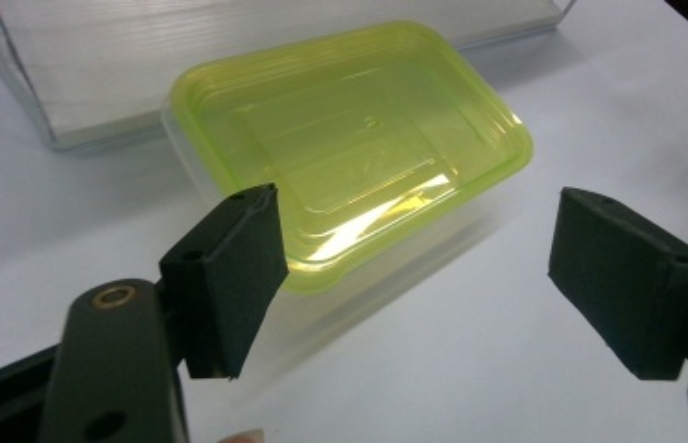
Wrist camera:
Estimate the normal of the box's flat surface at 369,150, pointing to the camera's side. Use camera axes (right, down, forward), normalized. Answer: x=0.16, y=-0.49, z=-0.86
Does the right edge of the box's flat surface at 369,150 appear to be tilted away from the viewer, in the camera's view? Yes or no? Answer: Yes
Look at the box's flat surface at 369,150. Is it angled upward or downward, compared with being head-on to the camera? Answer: Upward
